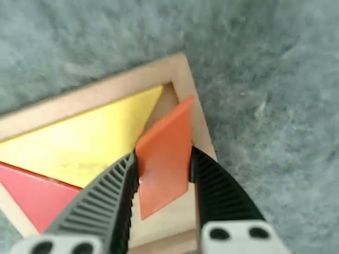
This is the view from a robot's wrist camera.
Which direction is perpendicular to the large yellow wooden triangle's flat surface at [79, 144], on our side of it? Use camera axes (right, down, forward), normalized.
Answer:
[0.10, 0.36, -0.93]
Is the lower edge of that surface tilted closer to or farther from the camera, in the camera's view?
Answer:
farther
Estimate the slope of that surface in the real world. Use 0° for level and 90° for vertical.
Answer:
2 degrees
